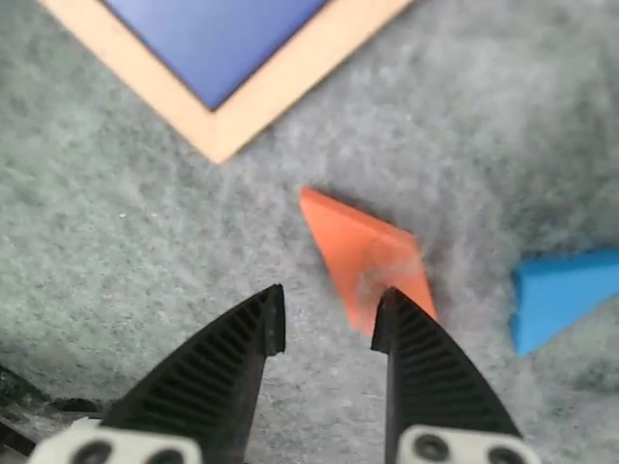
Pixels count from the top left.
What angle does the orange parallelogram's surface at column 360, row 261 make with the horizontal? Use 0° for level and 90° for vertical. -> 3 degrees
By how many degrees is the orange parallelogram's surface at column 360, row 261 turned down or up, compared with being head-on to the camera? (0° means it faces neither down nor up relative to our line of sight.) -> 35 degrees down
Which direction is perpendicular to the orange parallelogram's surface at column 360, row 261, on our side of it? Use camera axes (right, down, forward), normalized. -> x=-0.12, y=0.51, z=-0.85
